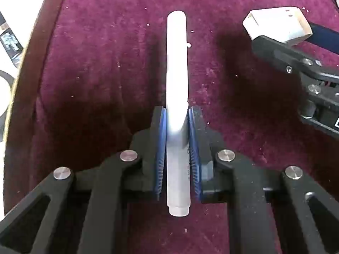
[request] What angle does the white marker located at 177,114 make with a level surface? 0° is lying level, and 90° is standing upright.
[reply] 7 degrees
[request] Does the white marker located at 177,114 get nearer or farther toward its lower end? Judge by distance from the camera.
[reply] Nearer
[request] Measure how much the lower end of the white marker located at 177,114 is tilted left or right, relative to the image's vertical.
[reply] 0 degrees
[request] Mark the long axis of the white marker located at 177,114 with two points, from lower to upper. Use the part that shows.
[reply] 178,216 and 176,10
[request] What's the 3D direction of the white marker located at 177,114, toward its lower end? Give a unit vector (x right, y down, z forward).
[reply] [0.00, 1.00, -0.10]
